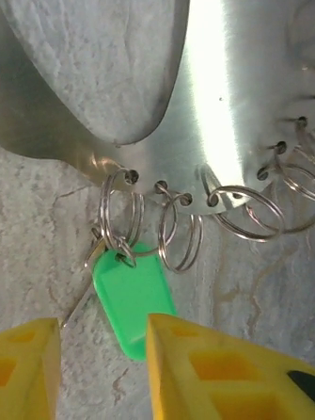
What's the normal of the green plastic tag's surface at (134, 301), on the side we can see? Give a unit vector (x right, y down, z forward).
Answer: x=0.42, y=0.25, z=-0.88
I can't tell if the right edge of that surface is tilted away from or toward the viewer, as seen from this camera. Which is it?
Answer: Away
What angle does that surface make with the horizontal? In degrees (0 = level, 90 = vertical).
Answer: 7°
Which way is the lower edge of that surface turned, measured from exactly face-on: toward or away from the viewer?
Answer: Away
